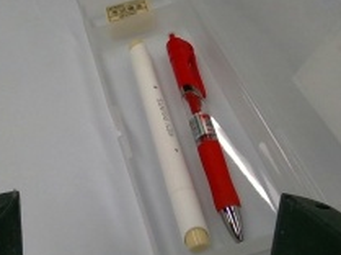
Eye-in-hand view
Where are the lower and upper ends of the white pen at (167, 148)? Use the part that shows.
(200, 250) and (134, 42)
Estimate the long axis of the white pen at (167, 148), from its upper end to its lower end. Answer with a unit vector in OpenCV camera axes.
(0.25, 0.74, -0.63)
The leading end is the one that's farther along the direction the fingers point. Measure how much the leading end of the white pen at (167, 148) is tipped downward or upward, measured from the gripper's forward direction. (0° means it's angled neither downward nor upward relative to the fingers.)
up by 39°
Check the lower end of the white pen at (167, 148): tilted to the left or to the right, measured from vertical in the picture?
right
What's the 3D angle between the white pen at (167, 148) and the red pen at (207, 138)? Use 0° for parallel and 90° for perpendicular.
4°
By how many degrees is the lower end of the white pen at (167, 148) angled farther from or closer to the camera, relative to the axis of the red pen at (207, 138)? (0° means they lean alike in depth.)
0°
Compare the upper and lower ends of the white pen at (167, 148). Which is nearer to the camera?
lower
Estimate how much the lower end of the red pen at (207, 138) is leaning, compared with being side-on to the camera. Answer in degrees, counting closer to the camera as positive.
39
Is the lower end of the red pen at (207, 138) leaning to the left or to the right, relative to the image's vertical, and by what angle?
right by 17°
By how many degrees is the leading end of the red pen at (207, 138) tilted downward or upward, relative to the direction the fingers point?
up by 41°
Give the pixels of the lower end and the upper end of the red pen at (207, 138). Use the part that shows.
(238, 241) and (174, 33)
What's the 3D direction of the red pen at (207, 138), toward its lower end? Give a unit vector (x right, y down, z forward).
(0.19, 0.76, -0.63)
